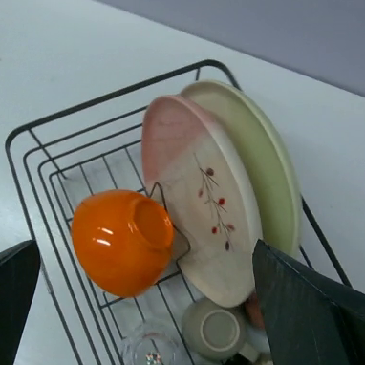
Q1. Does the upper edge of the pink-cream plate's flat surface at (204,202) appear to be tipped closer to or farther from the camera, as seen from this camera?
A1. Closer to the camera

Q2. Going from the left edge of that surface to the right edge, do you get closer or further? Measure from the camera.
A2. Closer

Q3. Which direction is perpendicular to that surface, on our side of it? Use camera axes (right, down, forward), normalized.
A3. x=-0.87, y=0.26, z=-0.42

